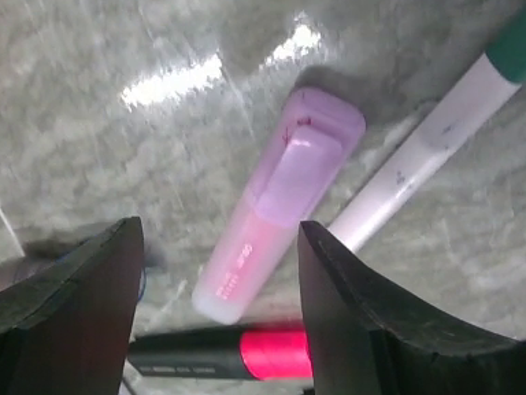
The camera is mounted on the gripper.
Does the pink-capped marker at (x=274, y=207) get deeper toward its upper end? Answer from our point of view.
No.
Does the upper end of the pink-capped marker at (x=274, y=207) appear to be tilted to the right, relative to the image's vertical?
Yes.
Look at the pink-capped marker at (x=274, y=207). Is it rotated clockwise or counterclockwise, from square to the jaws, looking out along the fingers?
CW.
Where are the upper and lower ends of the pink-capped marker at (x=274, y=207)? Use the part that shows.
(x=336, y=96) and (x=212, y=319)
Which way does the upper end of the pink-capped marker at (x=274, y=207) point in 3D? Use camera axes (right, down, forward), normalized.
[0.32, -0.62, -0.72]
